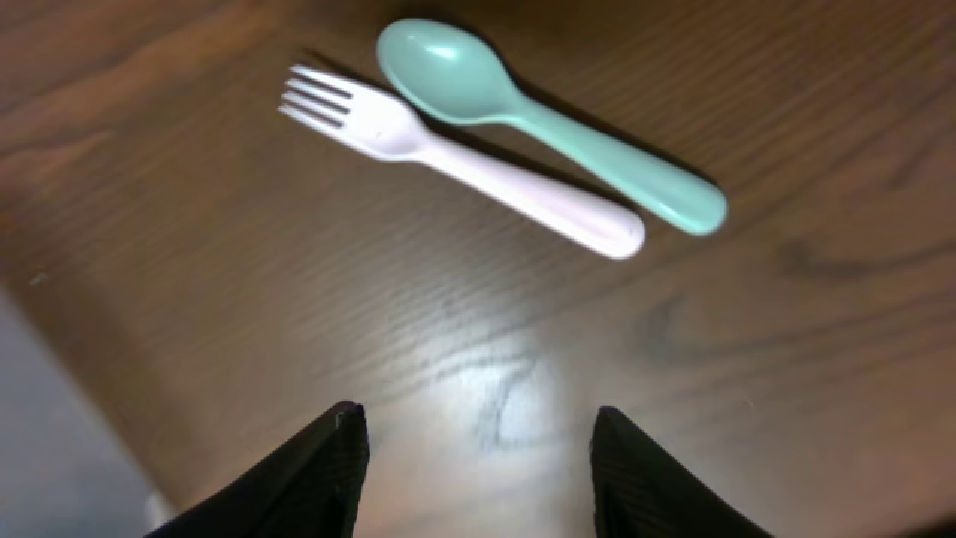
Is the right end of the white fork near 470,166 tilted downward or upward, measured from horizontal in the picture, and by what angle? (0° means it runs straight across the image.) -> 24 degrees down.
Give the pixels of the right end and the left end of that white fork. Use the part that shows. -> 642,244 and 286,83
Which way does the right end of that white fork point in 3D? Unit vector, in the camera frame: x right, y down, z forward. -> (0.91, 0.39, 0.14)
